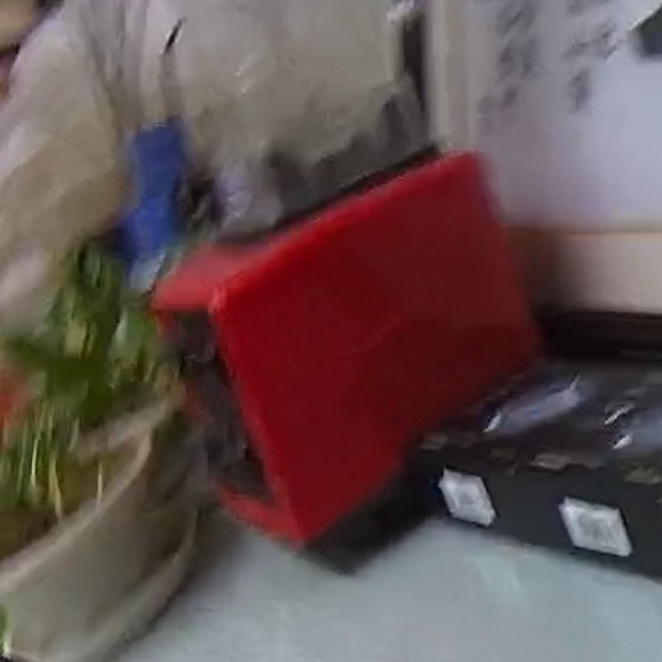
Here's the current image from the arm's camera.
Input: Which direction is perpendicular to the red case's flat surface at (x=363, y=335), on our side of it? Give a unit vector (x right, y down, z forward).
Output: x=0.37, y=0.04, z=-0.93
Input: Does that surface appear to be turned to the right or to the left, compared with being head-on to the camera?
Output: right
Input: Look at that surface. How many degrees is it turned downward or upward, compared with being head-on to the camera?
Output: 3° down
